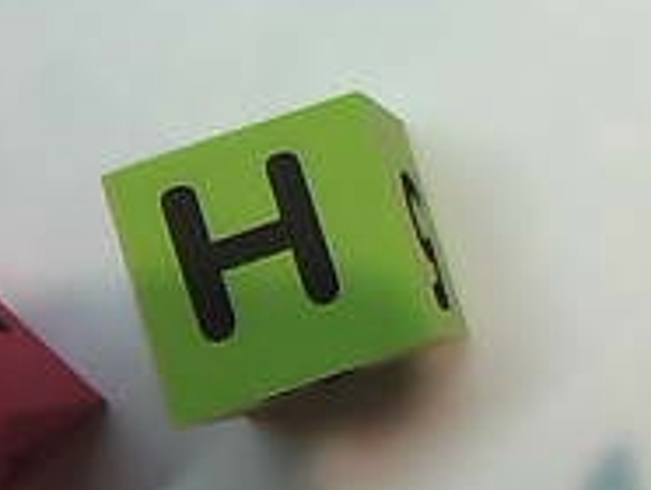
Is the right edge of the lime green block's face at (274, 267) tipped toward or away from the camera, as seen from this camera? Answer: Toward the camera.
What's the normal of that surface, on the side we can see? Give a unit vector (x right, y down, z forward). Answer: (-0.22, -0.06, -0.97)
